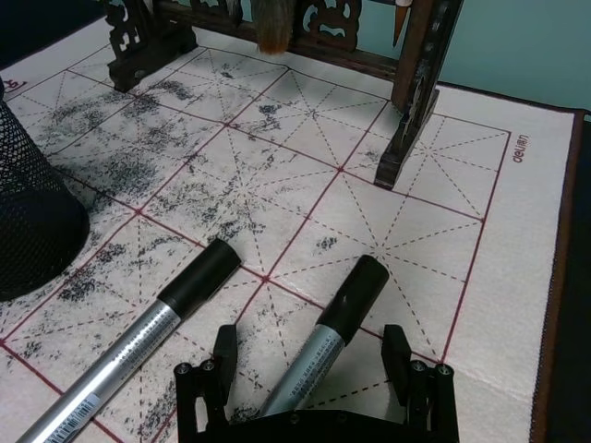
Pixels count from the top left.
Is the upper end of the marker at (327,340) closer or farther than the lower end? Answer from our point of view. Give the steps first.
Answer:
Ends: upper (379,262); lower (270,425)
Axis, lower to upper (right, down, forward): x=0.59, y=-0.71, z=0.38
Result: farther
